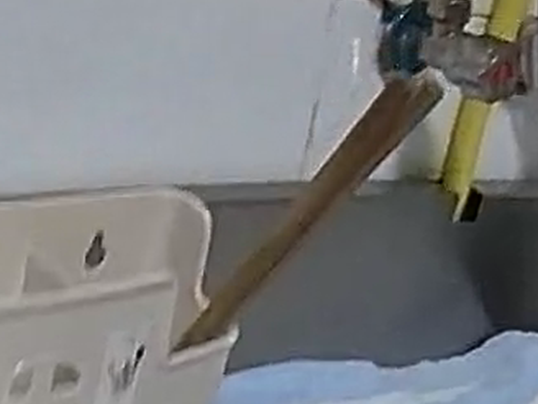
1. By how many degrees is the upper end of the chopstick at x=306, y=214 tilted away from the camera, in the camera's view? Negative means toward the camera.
-36
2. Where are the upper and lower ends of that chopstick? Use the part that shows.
x=428, y=73 and x=180, y=354
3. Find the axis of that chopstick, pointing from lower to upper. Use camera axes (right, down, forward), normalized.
(0.52, -0.62, -0.58)
